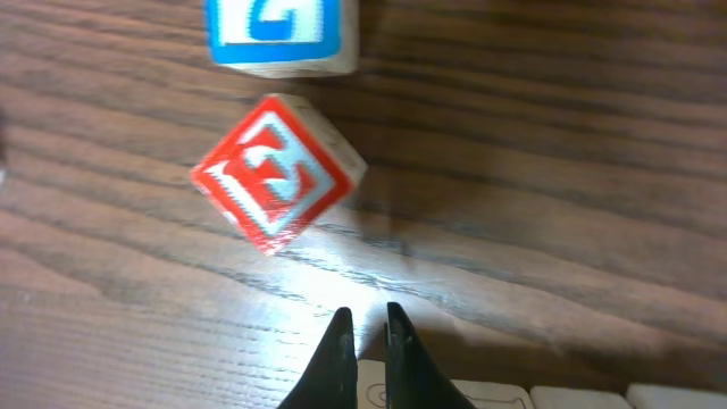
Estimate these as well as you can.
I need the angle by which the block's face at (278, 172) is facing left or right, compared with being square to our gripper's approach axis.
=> 6° left
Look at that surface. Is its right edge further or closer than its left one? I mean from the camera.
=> closer
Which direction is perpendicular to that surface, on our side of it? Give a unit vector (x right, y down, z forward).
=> (-0.10, 0.22, -0.97)
